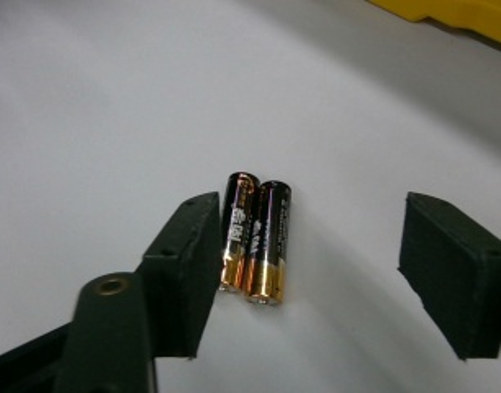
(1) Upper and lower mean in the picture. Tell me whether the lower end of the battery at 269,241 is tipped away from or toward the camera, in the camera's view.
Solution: toward
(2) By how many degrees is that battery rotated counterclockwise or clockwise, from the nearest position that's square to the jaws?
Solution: clockwise by 7°
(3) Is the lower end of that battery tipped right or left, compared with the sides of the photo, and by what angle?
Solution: left by 6°
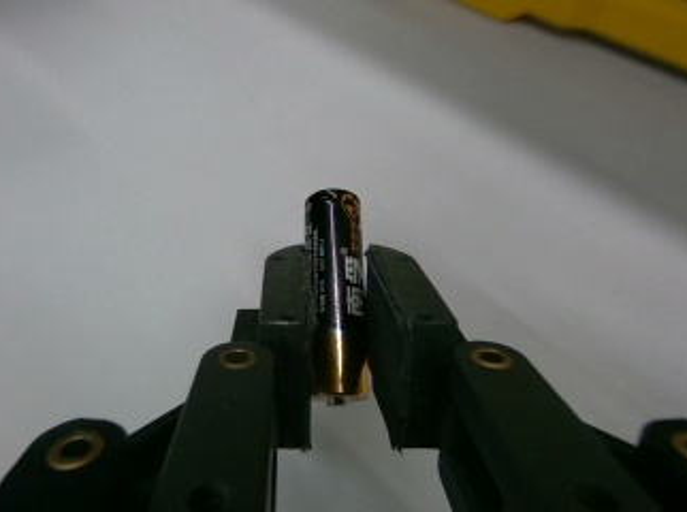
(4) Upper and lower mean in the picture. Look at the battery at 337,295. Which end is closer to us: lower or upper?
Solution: lower
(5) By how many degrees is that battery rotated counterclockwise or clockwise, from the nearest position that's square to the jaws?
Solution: counterclockwise by 1°
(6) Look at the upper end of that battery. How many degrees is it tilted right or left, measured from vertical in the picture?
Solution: left by 2°
